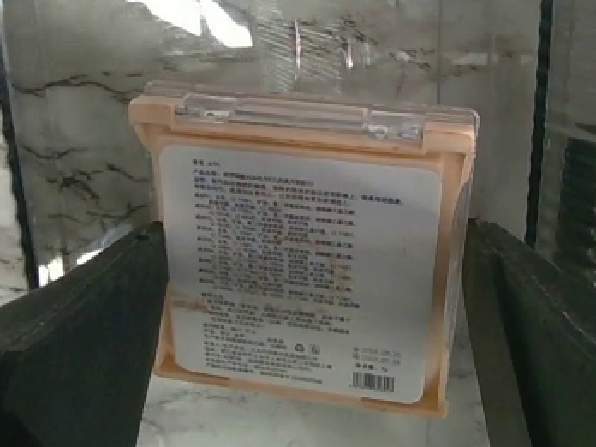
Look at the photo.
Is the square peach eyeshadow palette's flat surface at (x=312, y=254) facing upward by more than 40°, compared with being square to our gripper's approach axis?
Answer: No.
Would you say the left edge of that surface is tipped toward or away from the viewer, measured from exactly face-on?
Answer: Away.
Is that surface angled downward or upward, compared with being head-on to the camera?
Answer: Down.
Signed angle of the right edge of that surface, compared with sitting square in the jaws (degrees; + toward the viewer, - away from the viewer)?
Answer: 6
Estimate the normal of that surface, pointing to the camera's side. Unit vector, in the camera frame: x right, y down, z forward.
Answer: [-0.17, 0.47, -0.86]
